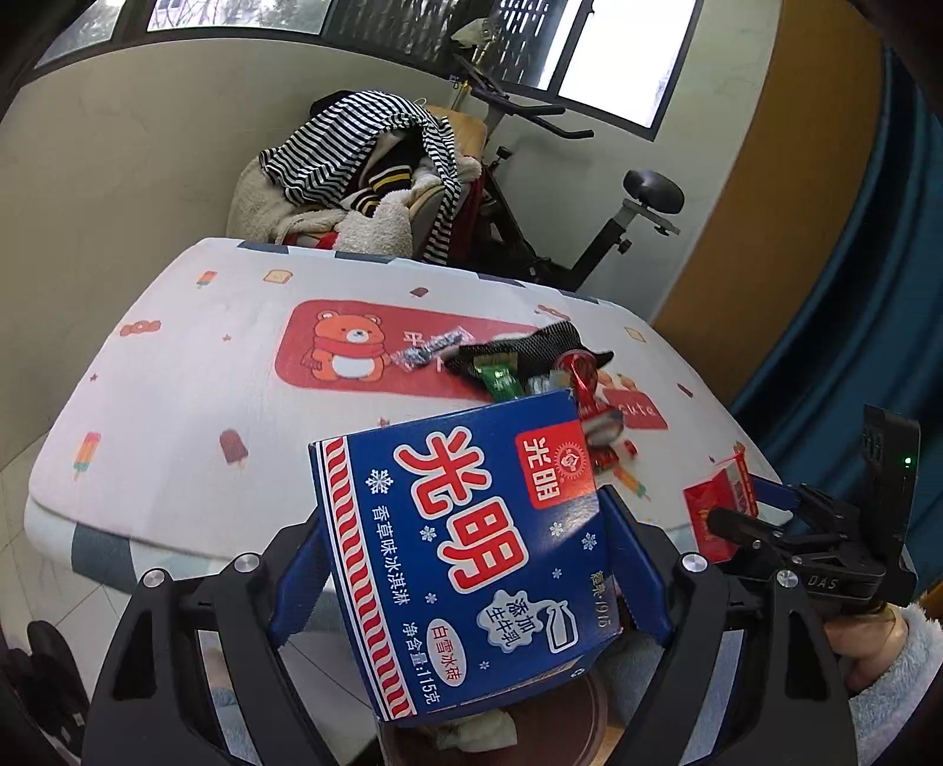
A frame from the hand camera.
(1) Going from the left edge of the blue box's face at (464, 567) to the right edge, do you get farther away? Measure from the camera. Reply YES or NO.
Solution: YES
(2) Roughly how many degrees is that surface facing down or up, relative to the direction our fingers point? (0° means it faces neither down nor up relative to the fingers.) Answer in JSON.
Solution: {"direction": "up", "degrees": 38}
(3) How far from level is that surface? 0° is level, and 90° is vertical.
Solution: 26 degrees.
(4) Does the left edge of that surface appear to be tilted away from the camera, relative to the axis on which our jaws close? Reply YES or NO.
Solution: NO
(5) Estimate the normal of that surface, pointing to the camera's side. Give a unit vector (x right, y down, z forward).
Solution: [0.24, -0.39, -0.89]
